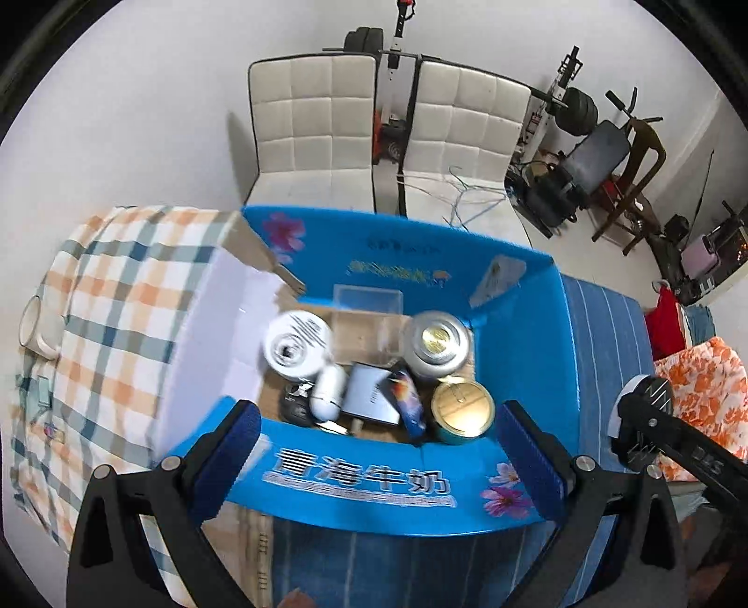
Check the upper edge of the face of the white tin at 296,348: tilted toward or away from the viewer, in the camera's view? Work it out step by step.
Normal (right, down, forward): (0.12, -0.41, -0.90)
Result: away from the viewer

